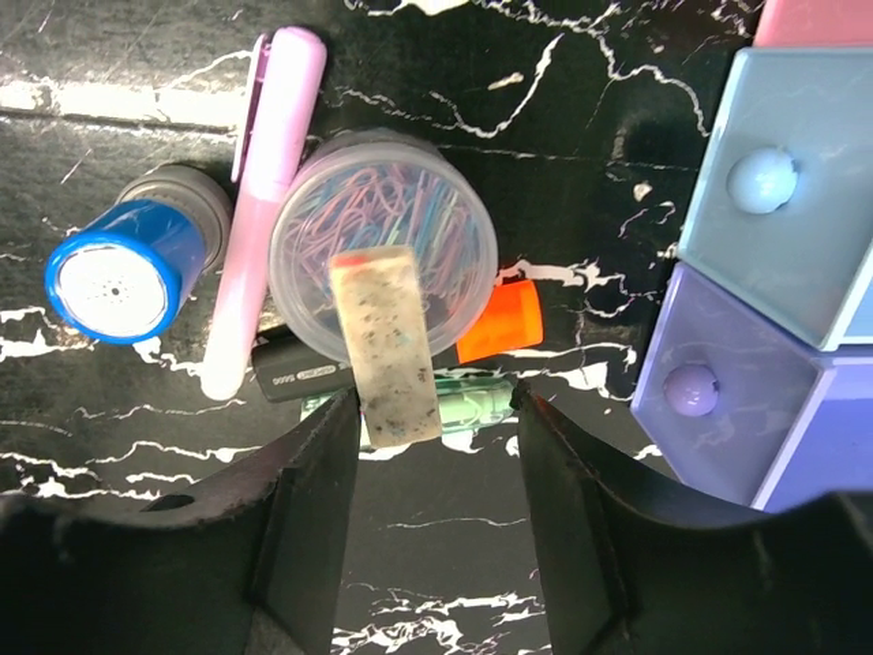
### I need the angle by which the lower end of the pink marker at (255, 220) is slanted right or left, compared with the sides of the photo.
12° left

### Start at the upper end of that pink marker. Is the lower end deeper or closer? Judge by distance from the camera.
Deeper

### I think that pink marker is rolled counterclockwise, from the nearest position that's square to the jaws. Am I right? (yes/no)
No

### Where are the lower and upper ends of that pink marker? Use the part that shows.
(219, 399) and (295, 26)

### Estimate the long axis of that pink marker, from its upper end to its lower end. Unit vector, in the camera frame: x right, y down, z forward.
(-0.32, 0.88, 0.36)

